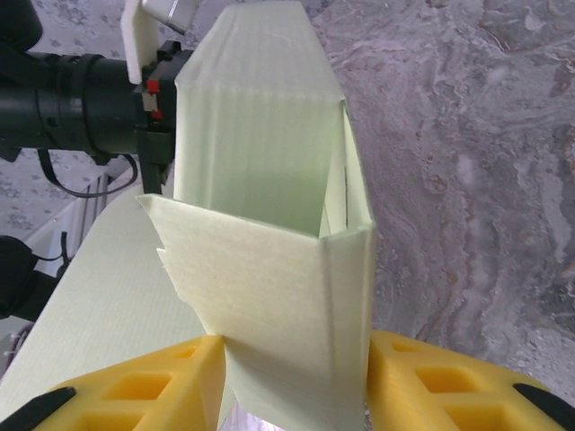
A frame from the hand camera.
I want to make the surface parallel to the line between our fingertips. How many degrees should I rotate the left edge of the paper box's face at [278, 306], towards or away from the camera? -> turn it towards the camera by 25 degrees
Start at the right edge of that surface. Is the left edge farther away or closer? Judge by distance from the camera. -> farther away
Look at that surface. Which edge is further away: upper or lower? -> lower
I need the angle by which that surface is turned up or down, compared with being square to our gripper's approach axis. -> down by 12 degrees
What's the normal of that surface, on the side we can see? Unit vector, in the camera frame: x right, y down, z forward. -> (-0.42, 0.55, -0.72)
